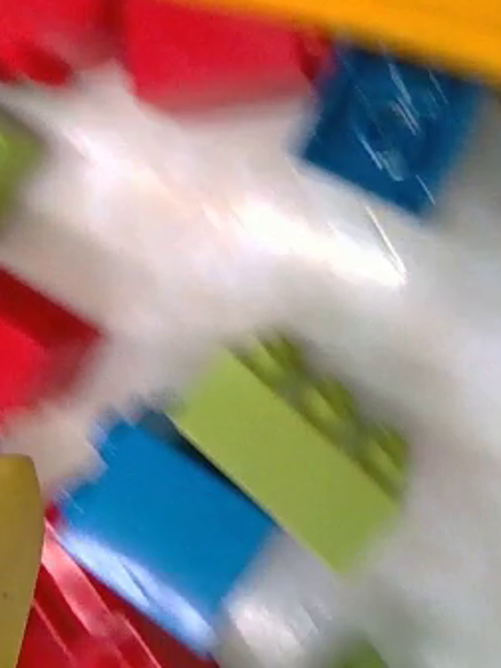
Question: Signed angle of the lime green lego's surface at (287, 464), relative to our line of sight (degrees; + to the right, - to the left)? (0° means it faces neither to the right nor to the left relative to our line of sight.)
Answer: -10

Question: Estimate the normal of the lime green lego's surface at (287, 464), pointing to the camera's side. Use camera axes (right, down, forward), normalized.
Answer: (-0.21, 0.07, -0.97)

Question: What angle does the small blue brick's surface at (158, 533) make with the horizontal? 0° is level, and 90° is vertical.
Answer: 2°

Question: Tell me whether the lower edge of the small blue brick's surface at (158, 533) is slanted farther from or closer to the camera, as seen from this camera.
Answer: Farther from the camera

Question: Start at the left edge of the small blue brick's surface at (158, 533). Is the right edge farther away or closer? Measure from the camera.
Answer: Closer

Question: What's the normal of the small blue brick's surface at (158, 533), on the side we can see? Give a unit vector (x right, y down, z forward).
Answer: (-0.21, 0.08, -0.97)

